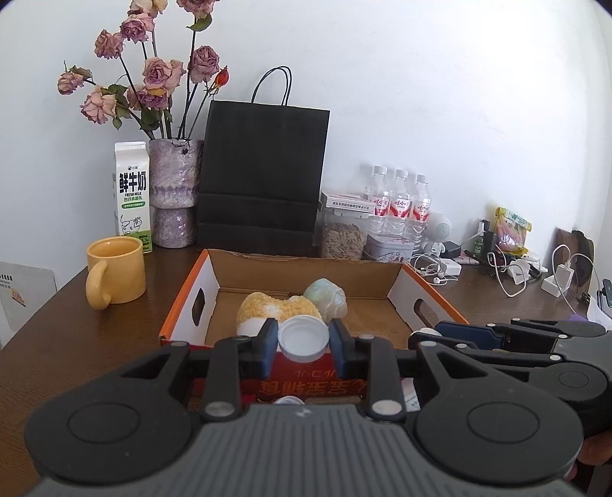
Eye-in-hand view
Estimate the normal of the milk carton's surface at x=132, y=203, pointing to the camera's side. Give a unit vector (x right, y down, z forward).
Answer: x=0.70, y=0.29, z=-0.65
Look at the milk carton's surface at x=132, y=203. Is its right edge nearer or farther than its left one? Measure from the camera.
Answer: farther
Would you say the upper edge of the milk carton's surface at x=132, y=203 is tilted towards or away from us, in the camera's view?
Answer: towards us
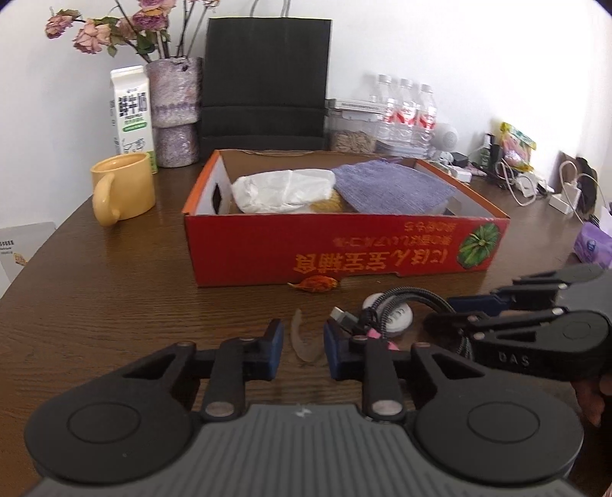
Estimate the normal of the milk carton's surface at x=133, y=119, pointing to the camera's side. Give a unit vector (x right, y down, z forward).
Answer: x=0.72, y=0.39, z=-0.57
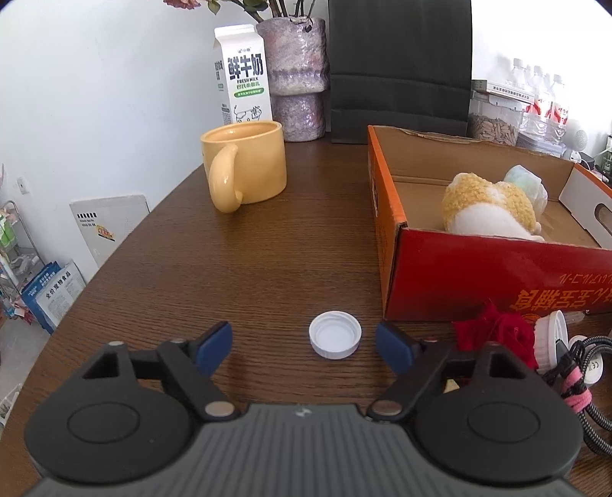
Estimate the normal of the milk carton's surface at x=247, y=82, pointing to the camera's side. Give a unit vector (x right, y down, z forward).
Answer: x=0.49, y=0.48, z=-0.72
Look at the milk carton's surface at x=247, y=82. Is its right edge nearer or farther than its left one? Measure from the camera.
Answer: farther
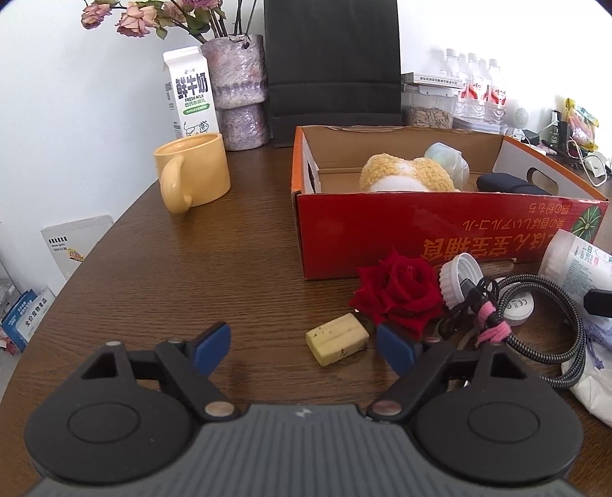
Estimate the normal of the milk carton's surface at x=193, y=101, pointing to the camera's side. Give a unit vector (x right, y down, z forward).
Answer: x=0.61, y=0.41, z=-0.68
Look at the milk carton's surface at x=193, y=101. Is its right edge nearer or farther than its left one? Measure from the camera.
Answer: farther
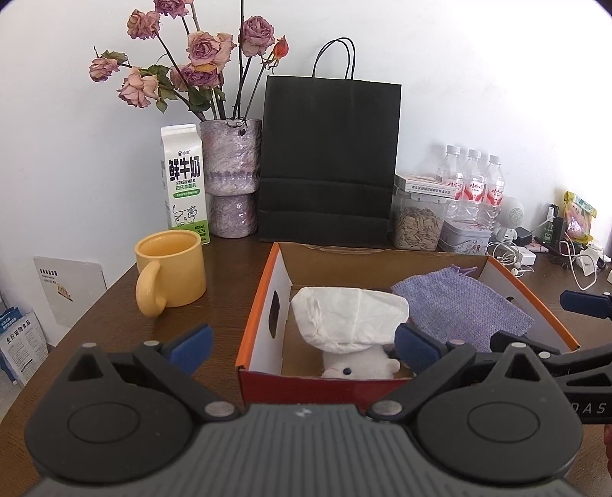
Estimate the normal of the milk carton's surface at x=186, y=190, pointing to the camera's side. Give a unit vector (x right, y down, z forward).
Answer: x=0.58, y=0.33, z=-0.74
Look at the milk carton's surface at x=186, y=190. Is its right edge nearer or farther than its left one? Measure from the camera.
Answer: farther
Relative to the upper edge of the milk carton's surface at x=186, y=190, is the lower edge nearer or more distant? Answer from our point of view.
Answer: more distant
